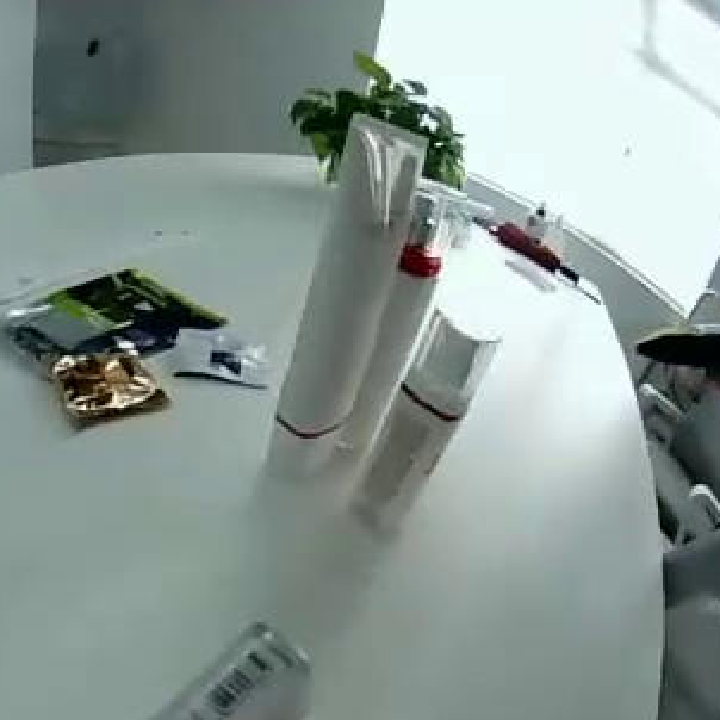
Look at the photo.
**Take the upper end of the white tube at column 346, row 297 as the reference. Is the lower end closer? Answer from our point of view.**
no

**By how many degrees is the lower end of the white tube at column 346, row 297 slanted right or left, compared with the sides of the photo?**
15 deg left

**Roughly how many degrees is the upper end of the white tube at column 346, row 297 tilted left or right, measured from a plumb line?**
1 deg left

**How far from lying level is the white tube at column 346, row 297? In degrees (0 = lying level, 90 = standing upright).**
89 deg

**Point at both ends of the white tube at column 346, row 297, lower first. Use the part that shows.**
column 292, row 475 and column 389, row 123

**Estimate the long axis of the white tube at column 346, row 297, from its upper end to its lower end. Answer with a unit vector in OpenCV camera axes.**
(-0.30, 0.84, 0.45)

